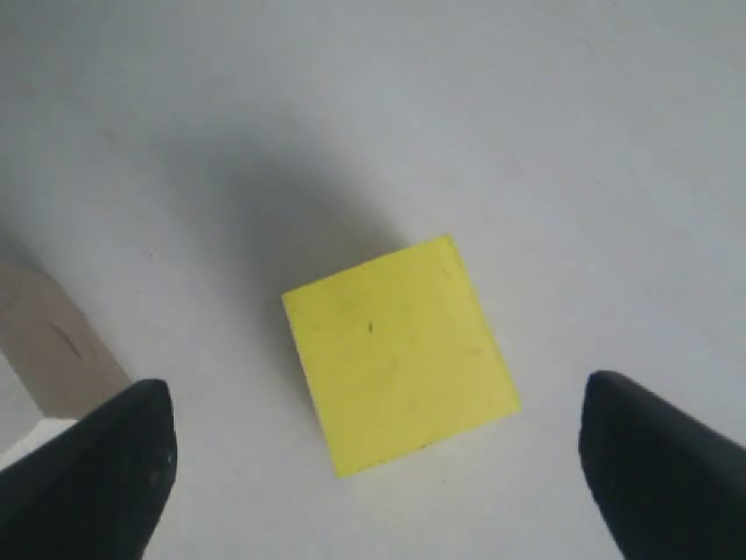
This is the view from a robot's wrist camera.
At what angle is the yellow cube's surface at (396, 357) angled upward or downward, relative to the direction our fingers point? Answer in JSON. {"direction": "up", "degrees": 38}
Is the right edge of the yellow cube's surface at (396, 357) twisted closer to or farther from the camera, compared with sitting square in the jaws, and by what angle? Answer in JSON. {"direction": "closer", "degrees": 3}
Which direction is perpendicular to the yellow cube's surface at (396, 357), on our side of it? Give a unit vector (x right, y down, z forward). [-0.03, -0.26, -0.96]
